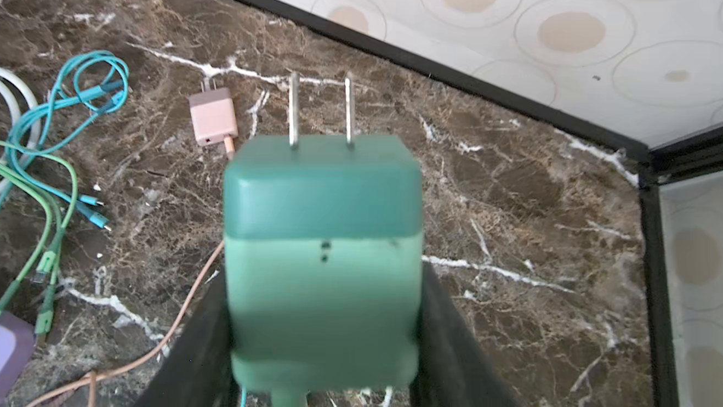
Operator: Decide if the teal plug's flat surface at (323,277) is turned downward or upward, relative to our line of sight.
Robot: Downward
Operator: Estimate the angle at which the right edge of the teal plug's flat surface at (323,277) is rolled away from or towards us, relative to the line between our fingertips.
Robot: 1 deg away from us
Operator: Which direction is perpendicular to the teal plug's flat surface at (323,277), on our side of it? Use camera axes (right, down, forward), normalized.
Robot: (0.12, 0.34, -0.93)
